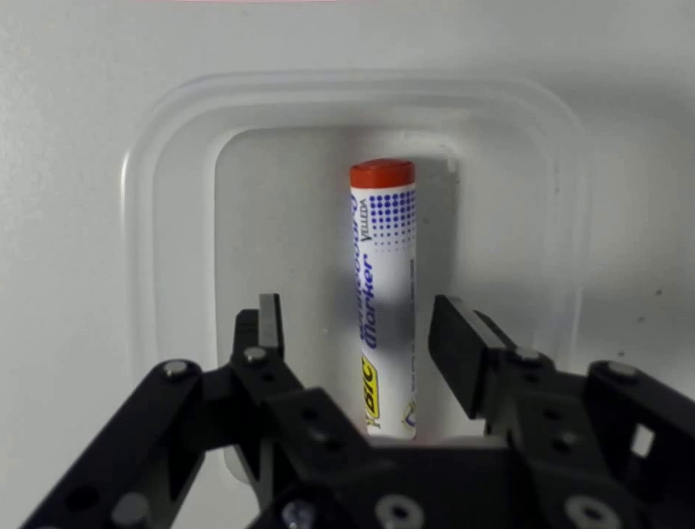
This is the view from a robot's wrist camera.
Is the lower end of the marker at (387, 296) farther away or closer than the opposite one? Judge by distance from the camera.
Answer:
Farther away.
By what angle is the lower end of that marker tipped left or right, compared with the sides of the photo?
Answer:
Right by 3°.
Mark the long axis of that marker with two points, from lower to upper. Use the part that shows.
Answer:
(394, 438) and (381, 158)
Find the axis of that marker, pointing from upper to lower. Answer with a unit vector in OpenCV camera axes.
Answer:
[0.07, 0.94, 0.33]
